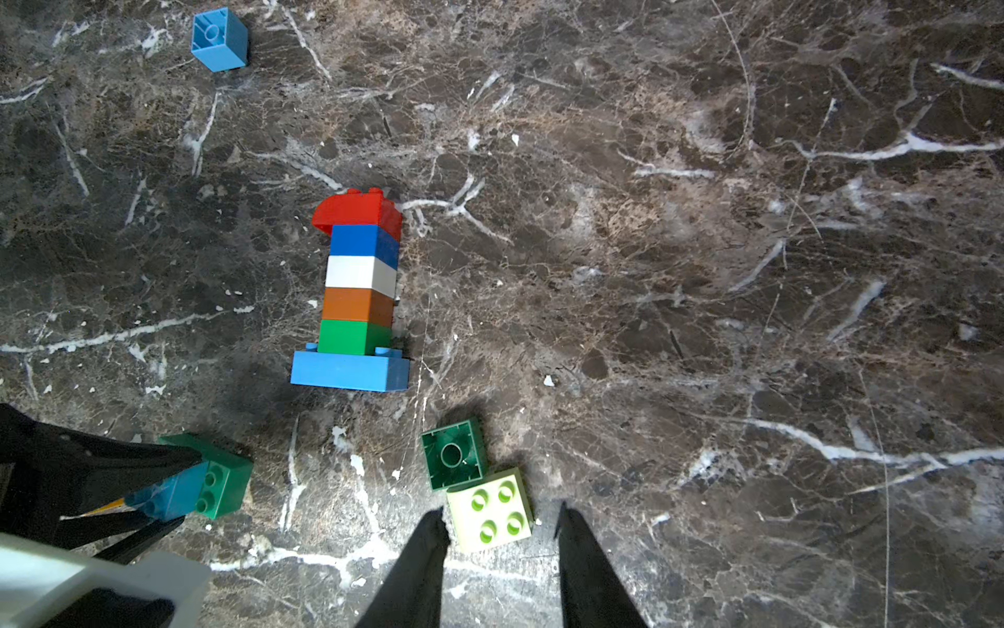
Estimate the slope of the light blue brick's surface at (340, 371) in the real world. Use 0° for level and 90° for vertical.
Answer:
0°
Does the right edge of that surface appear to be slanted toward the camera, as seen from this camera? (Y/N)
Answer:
Y
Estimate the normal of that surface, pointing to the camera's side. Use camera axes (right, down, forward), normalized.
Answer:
(-0.15, -0.16, -0.97)
